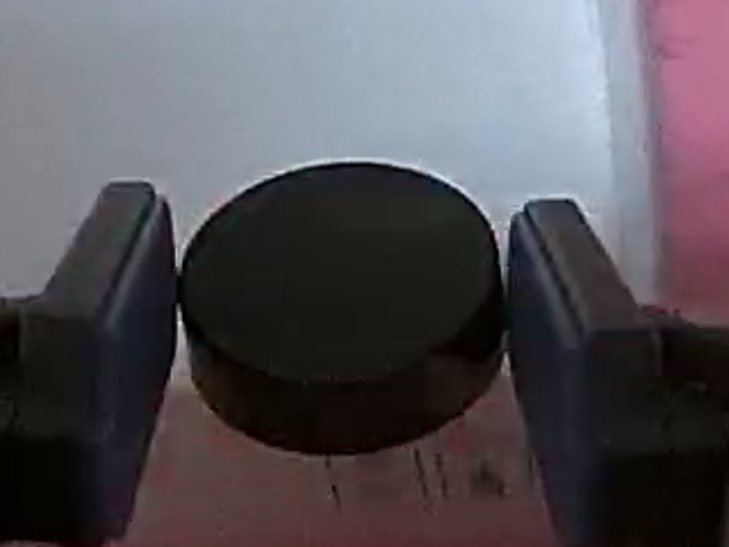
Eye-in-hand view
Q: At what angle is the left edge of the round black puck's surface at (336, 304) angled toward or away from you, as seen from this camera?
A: 7 degrees away from me
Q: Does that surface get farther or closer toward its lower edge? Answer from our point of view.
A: closer
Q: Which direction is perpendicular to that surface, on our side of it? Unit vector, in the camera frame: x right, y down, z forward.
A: [-0.08, -0.72, -0.69]
